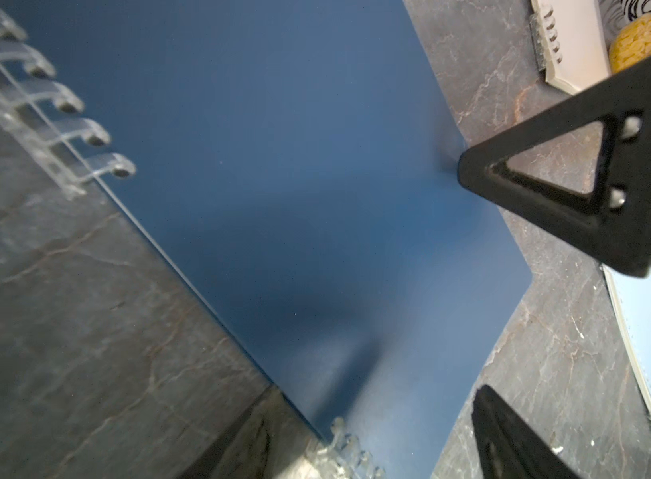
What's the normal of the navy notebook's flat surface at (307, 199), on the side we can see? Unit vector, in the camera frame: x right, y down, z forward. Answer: [0.34, -0.12, -0.93]
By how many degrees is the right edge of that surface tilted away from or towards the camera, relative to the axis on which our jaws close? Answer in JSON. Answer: {"direction": "away", "degrees": 32}
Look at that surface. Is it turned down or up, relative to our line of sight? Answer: Up
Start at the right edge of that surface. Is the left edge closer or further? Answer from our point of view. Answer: Closer
